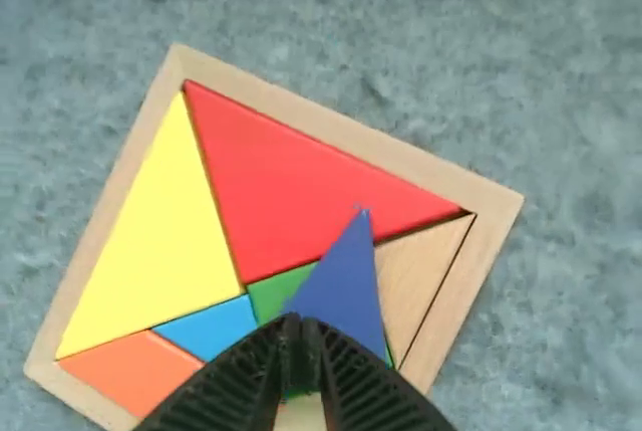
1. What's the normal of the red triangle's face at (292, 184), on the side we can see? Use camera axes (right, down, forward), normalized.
(-0.18, -0.13, -0.97)
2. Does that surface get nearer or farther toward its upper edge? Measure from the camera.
Farther.
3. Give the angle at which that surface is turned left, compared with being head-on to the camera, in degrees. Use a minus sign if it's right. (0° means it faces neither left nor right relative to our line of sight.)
14
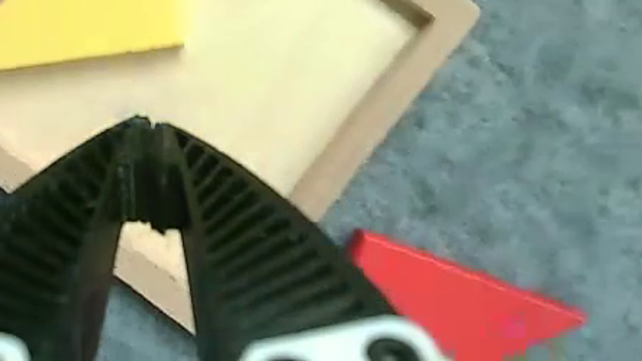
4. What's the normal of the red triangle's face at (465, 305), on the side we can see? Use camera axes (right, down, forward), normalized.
(0.18, 0.23, -0.96)
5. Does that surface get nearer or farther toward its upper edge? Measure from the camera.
Nearer.
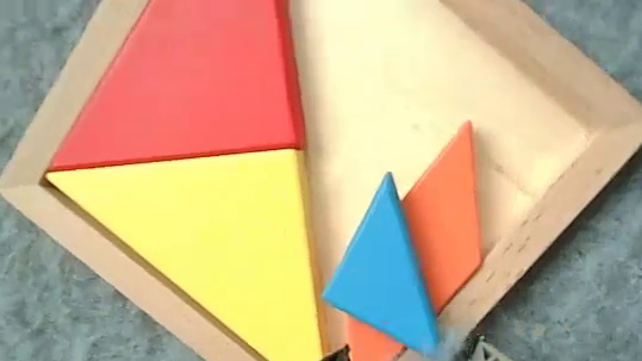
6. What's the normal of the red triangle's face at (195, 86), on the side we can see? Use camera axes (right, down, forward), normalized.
(-0.22, 0.00, -0.97)
